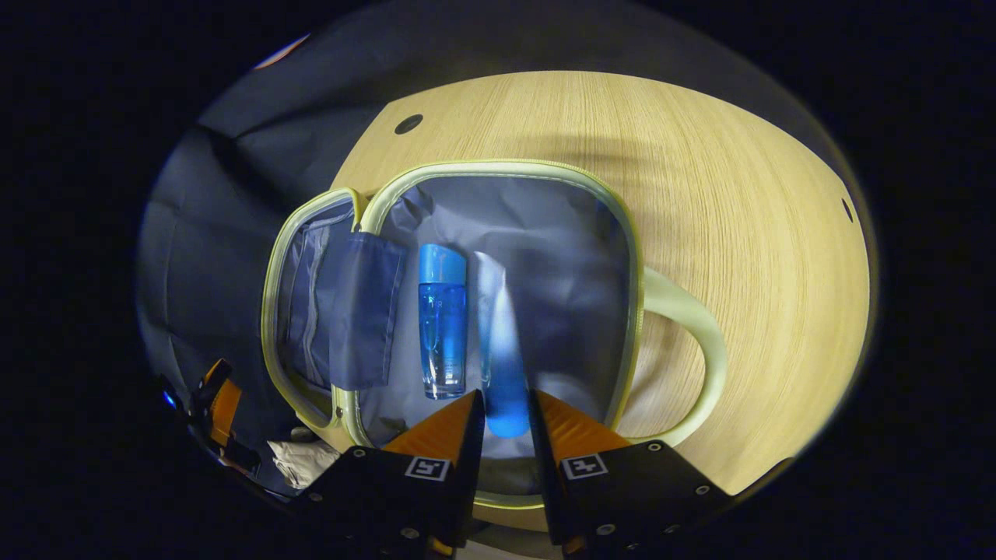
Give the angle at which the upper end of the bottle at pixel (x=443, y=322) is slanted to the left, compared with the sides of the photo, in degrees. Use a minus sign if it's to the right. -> 0
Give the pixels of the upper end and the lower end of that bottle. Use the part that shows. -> (x=445, y=244) and (x=446, y=399)
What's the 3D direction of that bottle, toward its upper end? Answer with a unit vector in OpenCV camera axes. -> (0.00, -0.99, 0.11)
